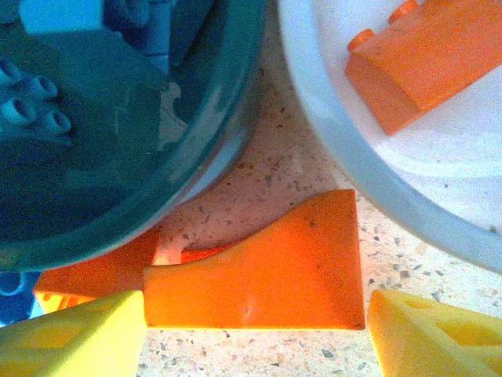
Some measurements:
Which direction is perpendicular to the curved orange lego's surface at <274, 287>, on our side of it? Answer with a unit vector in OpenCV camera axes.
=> (-0.16, -0.15, -0.98)
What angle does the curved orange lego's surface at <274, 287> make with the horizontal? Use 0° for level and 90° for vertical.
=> 11°
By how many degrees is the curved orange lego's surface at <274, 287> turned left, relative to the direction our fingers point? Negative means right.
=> 10
